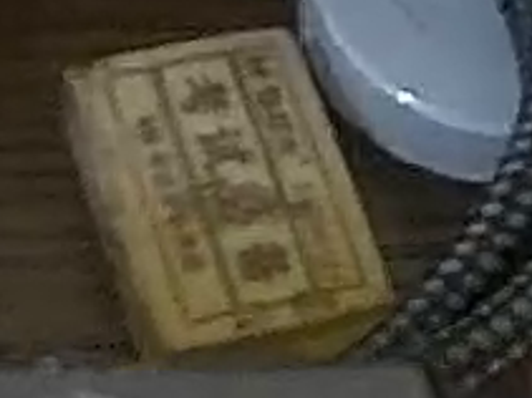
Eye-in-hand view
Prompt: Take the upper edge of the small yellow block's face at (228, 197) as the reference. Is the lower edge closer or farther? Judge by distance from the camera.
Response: Closer

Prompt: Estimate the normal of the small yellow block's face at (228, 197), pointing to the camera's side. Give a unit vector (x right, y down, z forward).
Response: x=0.10, y=-0.50, z=-0.86

